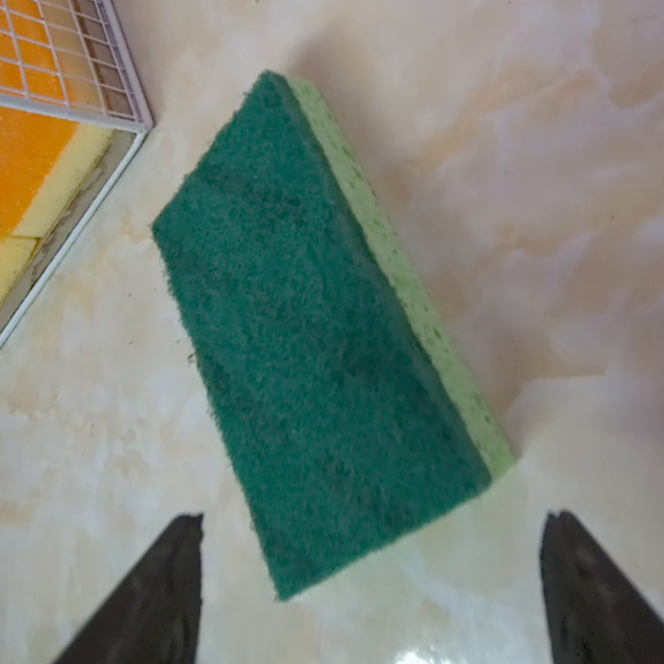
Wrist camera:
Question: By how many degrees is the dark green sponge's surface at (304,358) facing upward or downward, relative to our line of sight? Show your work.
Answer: Normal (right, down, forward): [-0.64, 0.07, -0.77]
Result: 8 degrees downward

